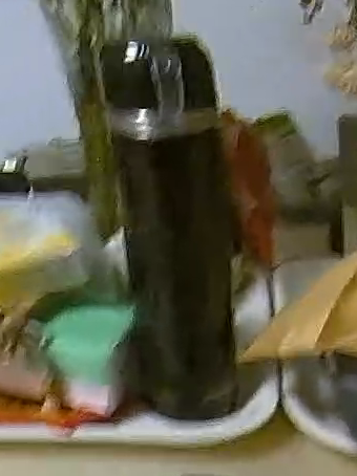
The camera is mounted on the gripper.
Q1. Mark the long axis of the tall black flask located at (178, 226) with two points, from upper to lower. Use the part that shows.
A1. (156, 37) and (186, 419)

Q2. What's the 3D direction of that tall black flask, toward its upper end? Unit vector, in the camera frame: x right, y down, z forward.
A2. [-0.03, -0.92, -0.39]

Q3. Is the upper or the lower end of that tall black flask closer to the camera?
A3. The upper end

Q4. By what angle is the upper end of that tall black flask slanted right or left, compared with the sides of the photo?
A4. Left by 5 deg

